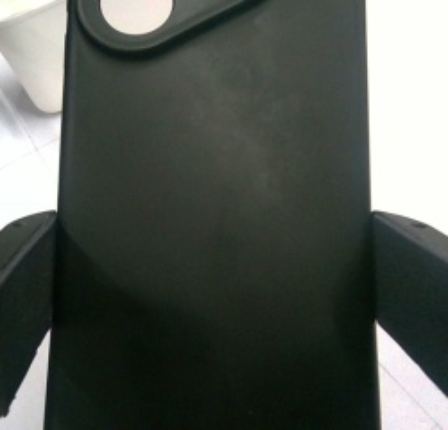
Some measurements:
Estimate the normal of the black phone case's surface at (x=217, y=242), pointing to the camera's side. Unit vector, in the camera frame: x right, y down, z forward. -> x=0.13, y=-0.02, z=-0.99
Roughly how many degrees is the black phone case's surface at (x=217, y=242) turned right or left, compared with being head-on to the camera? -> 7° right.
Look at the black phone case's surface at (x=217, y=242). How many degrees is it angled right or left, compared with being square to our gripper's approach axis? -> 0°.
